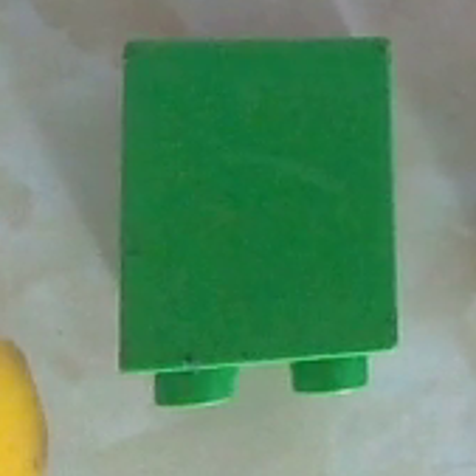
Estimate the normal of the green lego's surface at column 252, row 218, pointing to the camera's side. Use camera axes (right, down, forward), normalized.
x=-0.05, y=0.02, z=-1.00
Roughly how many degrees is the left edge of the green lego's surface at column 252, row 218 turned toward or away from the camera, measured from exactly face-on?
Away from the camera by 2°.
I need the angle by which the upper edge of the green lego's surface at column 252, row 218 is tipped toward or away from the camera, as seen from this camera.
0°.
